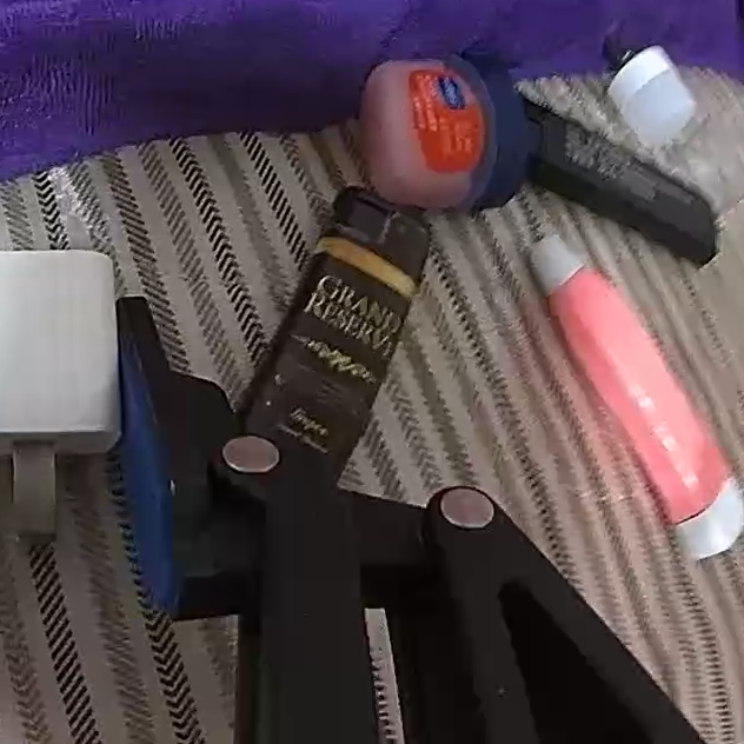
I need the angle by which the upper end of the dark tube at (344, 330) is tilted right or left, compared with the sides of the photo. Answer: 22° right
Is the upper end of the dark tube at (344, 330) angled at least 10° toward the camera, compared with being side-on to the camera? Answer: no
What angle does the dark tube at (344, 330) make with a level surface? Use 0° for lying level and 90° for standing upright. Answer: 1°
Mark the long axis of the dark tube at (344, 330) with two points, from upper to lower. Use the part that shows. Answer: (393, 199) and (286, 457)
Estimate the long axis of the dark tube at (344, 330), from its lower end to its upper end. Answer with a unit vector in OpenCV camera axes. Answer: x=0.31, y=-0.83, z=0.47
